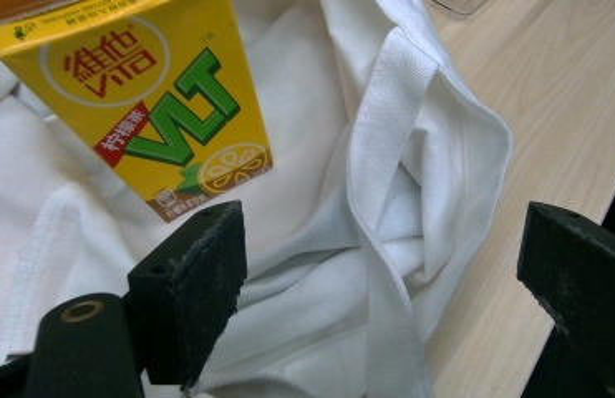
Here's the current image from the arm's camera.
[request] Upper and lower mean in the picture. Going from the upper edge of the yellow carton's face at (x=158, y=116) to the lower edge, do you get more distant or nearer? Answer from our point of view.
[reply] More distant
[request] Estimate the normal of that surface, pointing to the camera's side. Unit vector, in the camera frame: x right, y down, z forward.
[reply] [0.51, 0.75, -0.43]
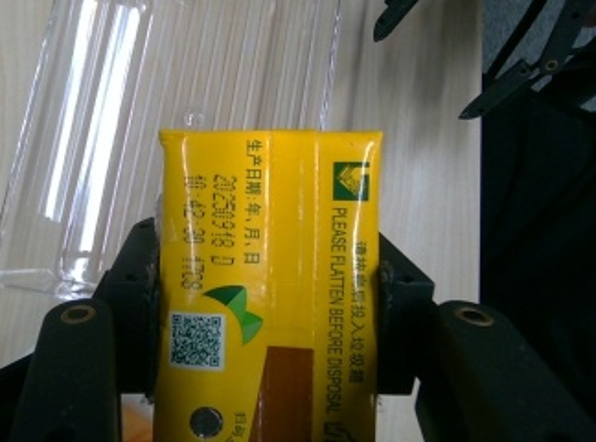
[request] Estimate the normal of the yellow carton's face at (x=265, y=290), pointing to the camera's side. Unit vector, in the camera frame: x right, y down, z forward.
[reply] [0.21, -0.04, -0.98]
